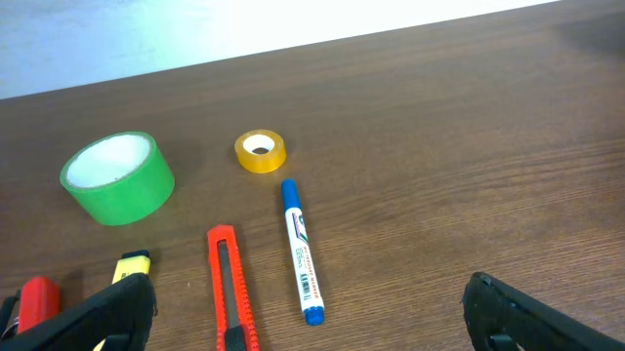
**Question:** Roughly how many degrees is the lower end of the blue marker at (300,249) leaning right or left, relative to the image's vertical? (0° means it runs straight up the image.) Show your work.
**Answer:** Ends: lower (316,325); upper (286,179)
Result: Right by 12°

